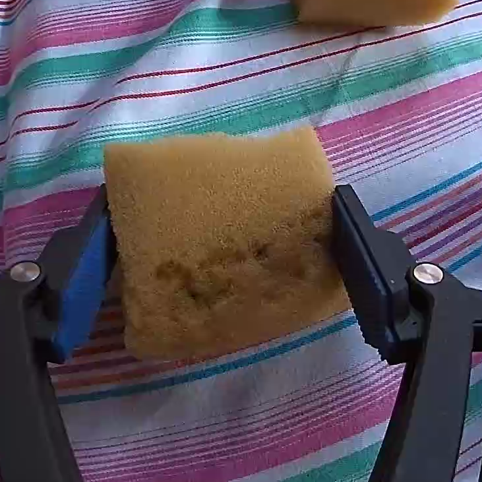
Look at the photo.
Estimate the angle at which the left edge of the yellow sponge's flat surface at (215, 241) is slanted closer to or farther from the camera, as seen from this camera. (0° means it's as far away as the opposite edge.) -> 9 deg closer
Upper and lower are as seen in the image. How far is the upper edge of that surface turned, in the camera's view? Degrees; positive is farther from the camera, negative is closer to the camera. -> 5
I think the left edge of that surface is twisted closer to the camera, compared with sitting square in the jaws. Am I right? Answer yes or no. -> yes
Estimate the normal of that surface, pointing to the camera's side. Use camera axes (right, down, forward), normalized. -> [0.21, -0.10, -0.97]
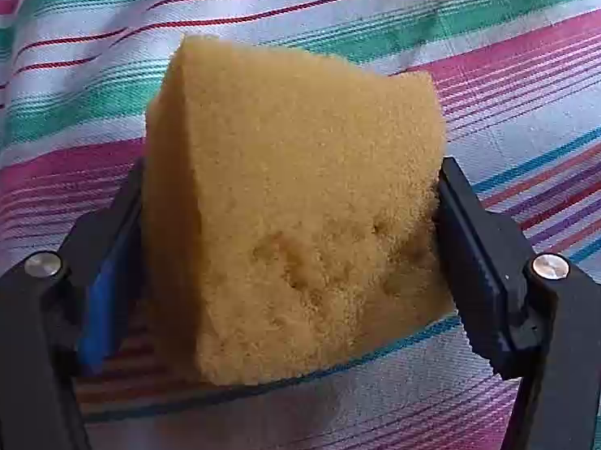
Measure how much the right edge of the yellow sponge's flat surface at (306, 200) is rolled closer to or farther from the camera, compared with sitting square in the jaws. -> 22 deg farther
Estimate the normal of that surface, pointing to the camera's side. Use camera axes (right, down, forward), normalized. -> [0.39, -0.12, -0.91]
